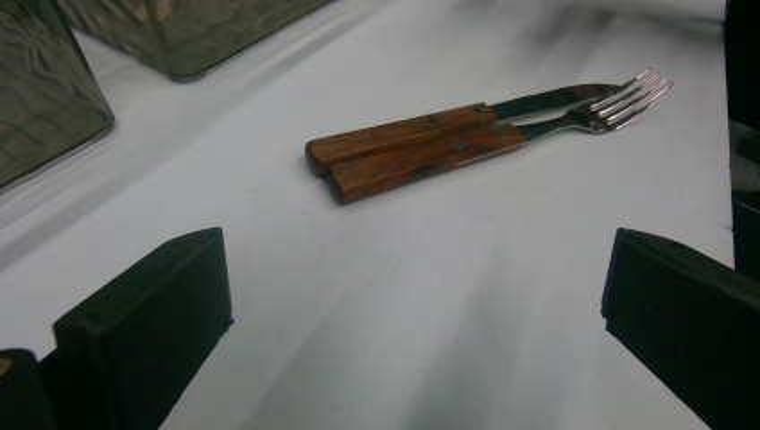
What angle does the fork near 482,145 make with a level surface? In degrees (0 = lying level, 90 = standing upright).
2°

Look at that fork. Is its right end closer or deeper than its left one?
deeper

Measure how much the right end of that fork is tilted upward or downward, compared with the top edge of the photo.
upward by 15°

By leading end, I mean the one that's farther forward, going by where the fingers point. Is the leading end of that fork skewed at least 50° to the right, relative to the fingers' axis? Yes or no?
yes

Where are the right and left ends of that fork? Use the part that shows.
675,93 and 329,186

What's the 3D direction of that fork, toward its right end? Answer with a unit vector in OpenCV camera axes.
(0.88, -0.28, 0.39)

